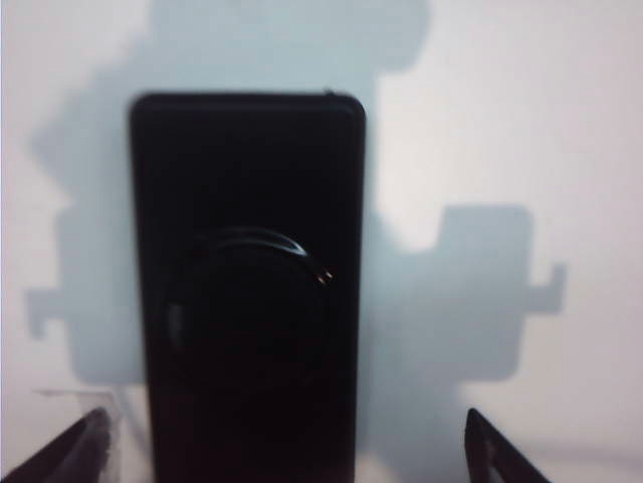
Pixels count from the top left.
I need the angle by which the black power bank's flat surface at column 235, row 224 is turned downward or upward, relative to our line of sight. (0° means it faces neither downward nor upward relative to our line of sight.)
Downward by 8°
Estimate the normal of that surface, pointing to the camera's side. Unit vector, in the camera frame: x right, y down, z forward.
(0.01, 0.17, -0.98)
